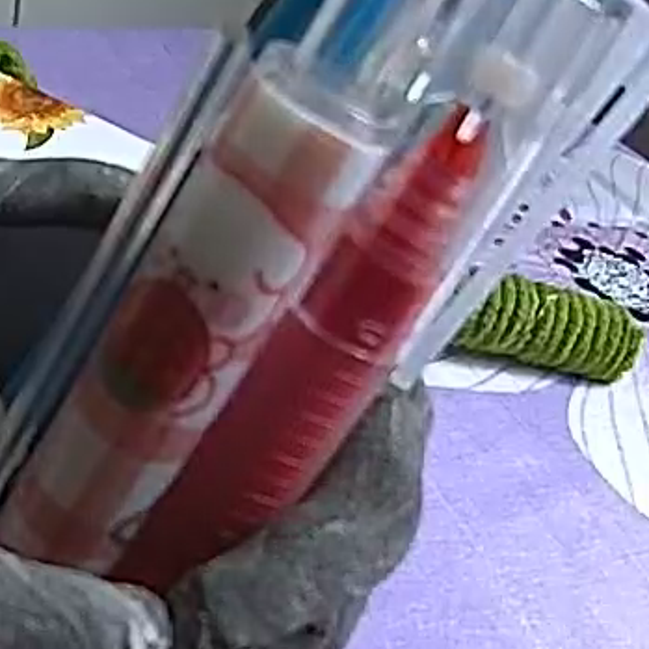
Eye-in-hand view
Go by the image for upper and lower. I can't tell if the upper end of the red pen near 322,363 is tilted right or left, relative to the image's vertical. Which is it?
right
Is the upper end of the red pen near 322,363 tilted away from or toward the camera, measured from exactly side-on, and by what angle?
20° toward the camera
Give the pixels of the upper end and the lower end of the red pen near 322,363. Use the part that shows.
488,118 and 147,602
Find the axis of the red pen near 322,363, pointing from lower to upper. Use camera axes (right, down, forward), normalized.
[0.55, -0.78, -0.29]
